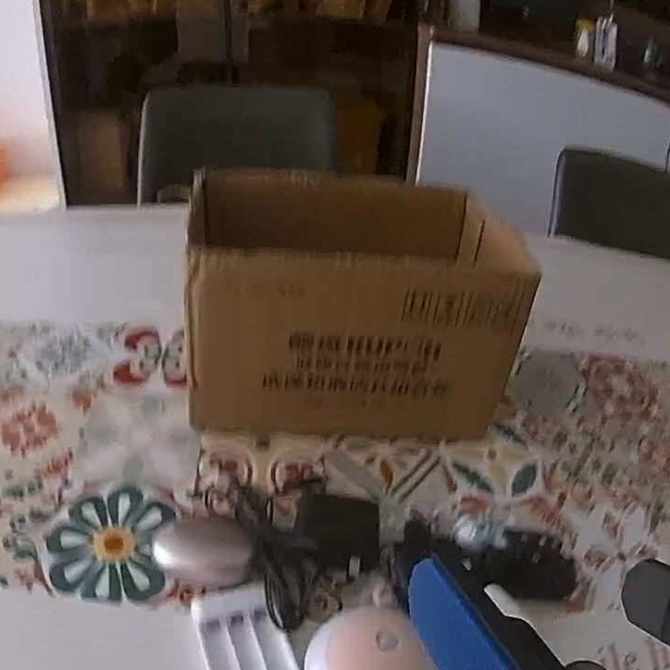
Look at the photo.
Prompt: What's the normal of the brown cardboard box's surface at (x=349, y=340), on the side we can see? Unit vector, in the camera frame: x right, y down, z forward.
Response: [0.08, 0.60, -0.80]

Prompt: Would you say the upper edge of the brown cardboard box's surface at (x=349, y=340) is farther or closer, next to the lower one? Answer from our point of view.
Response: Closer

